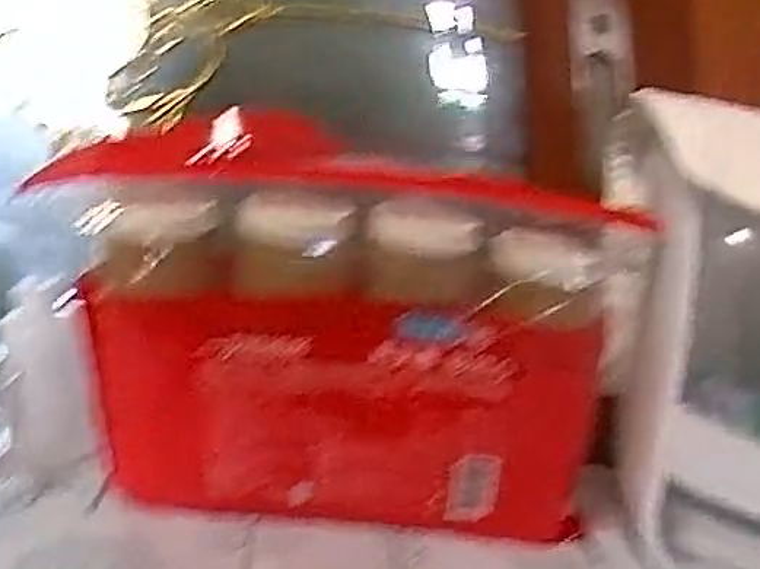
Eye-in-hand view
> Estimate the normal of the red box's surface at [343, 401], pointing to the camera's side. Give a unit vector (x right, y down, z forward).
x=0.11, y=0.33, z=-0.94
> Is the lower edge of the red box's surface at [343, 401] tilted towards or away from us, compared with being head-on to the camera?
away
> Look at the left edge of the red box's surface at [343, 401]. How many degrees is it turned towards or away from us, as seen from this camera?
towards by 4°
